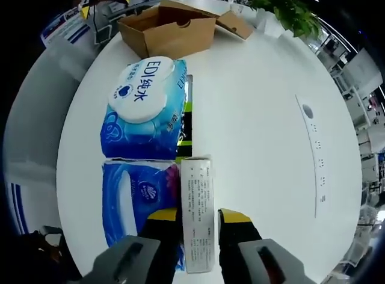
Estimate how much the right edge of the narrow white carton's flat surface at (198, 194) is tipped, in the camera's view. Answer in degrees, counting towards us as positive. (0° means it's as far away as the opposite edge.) -5
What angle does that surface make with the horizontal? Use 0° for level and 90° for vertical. 3 deg
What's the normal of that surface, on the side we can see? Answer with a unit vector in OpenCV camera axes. [0.05, -0.34, -0.94]
